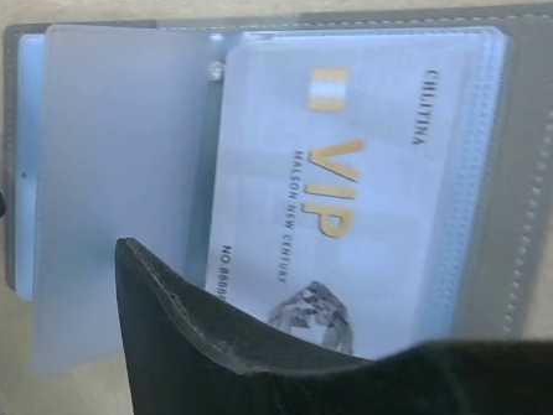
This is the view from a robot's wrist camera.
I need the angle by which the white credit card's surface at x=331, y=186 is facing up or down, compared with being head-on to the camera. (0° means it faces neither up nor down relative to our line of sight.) Down by 10°
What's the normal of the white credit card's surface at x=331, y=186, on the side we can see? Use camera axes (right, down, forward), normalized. (-0.18, 0.20, -0.96)
